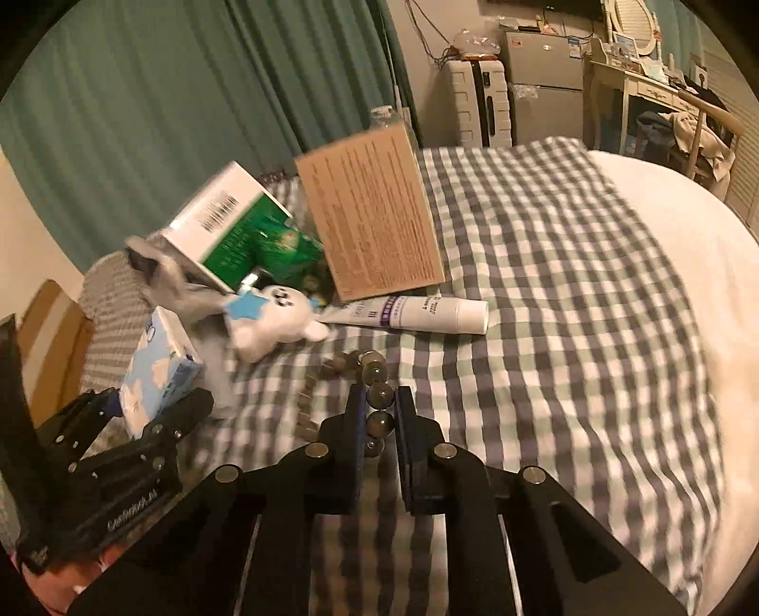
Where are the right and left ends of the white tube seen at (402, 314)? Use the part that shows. (488, 316) and (316, 312)
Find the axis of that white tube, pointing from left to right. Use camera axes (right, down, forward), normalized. x=0.90, y=0.01, z=-0.43
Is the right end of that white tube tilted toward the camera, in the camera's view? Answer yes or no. yes
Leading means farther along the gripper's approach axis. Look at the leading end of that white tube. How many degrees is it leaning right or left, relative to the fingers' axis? 65 degrees left
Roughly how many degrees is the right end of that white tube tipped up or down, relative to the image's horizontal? 1 degree down
